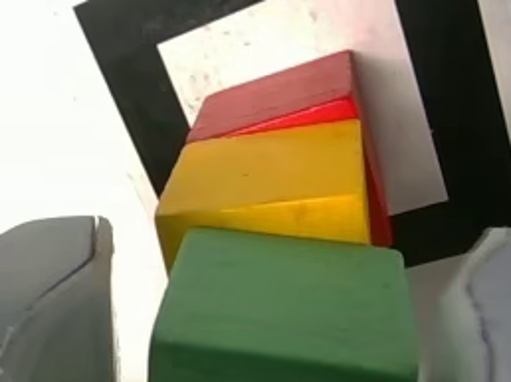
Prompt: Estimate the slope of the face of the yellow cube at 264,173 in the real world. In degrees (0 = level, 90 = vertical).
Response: 89°

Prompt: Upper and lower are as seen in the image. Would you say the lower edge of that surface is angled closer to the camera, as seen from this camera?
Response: yes

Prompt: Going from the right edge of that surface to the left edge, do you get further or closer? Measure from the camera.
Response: further

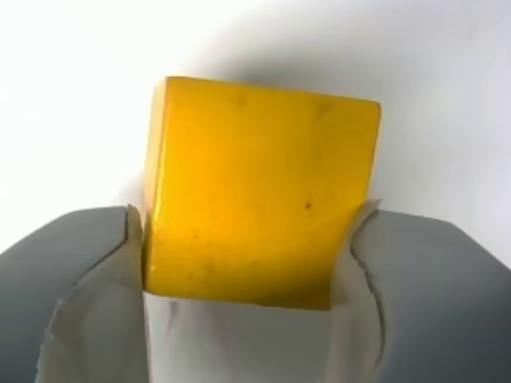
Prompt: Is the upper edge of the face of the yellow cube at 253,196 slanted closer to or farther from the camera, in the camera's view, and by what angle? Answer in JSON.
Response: {"direction": "closer", "degrees": 3}

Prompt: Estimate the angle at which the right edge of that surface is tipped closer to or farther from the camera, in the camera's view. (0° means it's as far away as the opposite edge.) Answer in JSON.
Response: {"direction": "farther", "degrees": 6}

